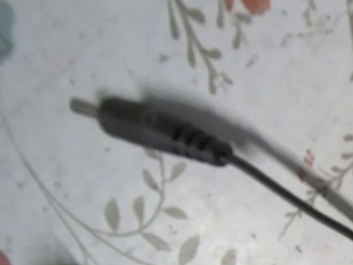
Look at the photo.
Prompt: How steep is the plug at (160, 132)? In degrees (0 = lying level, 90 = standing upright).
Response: 2 degrees

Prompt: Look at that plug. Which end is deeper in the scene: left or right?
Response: left

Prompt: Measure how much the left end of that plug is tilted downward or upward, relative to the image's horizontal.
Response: 19 degrees up

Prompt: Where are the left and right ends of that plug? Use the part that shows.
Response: (70, 101) and (233, 156)

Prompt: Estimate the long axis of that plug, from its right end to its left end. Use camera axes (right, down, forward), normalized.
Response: x=-0.73, y=-0.20, z=0.65

